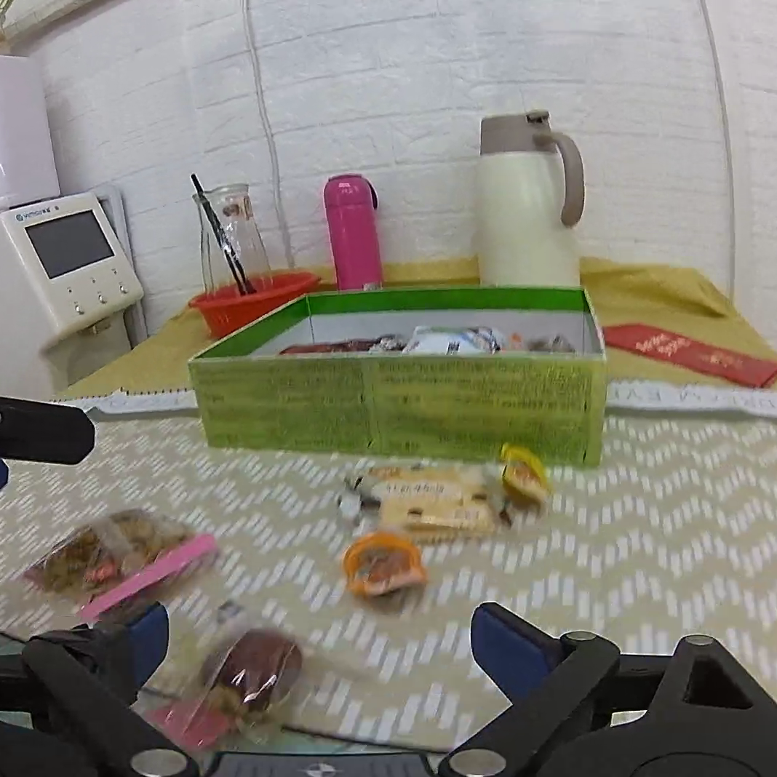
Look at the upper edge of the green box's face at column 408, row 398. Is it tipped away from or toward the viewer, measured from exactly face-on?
toward the viewer

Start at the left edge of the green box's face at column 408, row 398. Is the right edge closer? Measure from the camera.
yes

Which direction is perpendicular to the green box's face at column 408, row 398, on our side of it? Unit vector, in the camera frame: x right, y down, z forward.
(-0.28, 0.38, -0.88)

